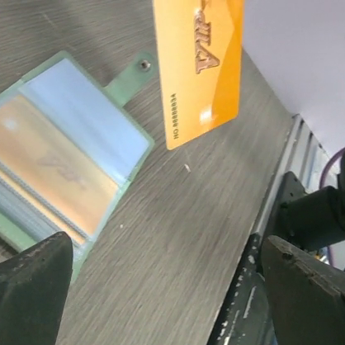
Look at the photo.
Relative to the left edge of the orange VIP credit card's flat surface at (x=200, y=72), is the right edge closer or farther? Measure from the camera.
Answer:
Farther.
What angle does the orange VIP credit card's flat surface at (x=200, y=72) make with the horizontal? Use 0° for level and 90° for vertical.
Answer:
51°.
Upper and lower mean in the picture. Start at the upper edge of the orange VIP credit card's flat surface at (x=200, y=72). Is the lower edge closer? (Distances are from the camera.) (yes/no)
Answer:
No.
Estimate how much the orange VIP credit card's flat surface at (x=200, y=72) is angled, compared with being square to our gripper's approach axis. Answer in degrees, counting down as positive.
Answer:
-14
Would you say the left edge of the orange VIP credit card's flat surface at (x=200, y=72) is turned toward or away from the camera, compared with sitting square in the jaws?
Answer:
Toward.
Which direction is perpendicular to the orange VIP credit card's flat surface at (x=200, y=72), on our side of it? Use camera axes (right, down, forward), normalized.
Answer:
(0.62, 0.42, -0.66)
